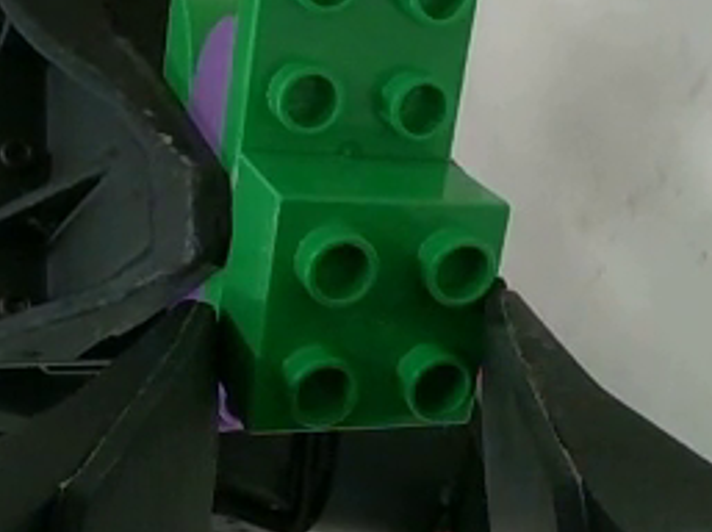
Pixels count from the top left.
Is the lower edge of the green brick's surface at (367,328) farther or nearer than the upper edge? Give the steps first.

Normal (right, down, forward): [0.27, 0.32, -0.91]
Result: farther

